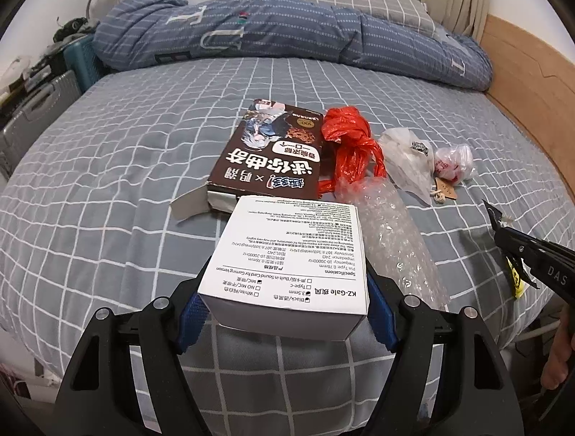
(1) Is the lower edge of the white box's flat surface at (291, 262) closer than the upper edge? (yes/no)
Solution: Yes
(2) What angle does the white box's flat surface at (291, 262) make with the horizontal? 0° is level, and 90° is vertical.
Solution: 10°
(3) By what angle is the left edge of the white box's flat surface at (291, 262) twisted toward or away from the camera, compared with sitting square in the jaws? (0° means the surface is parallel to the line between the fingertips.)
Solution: Away by 1°
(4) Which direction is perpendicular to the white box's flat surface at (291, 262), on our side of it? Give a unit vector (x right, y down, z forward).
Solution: x=0.01, y=-0.72, z=-0.69
